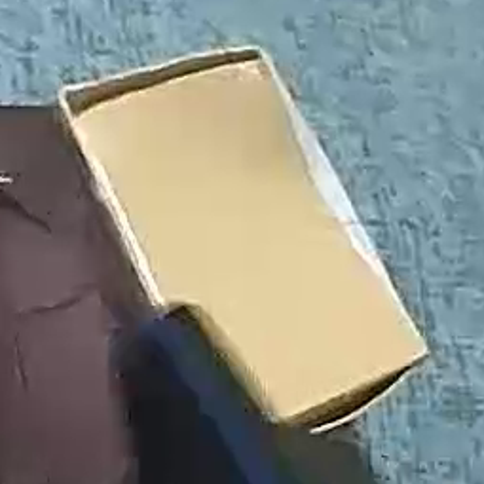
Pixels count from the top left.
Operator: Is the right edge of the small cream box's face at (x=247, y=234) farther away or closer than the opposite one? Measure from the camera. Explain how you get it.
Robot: Normal (right, down, forward): x=0.43, y=-0.50, z=-0.75
Result: Farther away.
